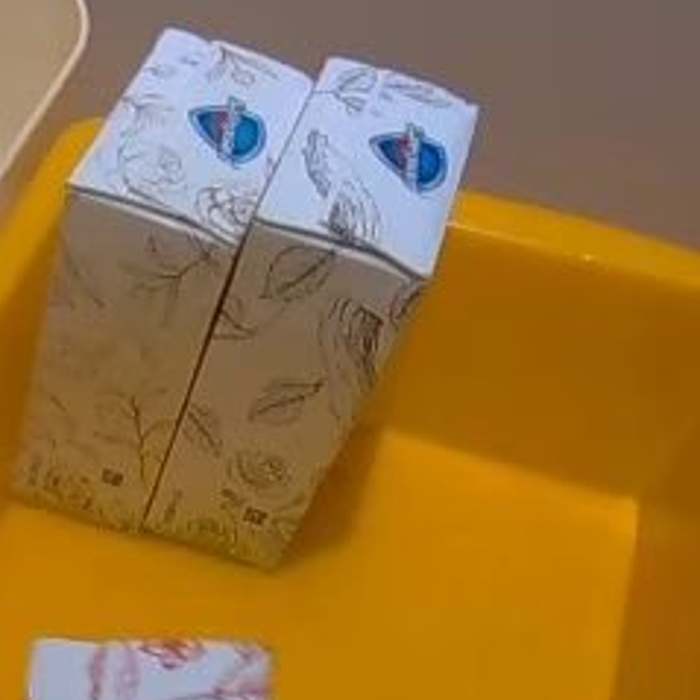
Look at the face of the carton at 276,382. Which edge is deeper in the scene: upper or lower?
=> the lower edge
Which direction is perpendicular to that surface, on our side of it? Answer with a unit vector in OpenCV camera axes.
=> [-0.17, 0.62, -0.76]
